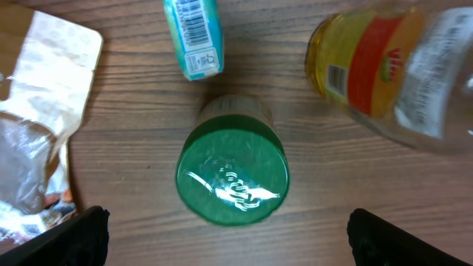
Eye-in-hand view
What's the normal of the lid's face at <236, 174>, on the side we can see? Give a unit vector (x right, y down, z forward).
[-0.02, 0.27, -0.96]
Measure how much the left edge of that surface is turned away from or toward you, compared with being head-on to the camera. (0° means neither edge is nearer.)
2 deg away from me.
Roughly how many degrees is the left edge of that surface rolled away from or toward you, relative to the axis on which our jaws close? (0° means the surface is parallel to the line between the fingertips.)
1 deg away from me.
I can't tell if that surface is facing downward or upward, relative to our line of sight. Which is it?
Downward.
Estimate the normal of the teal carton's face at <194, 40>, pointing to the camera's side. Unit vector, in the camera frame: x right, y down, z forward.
[0.17, 0.19, -0.97]
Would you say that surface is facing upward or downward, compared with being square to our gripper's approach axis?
Upward.
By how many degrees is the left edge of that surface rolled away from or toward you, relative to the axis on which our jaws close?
10 deg toward me.
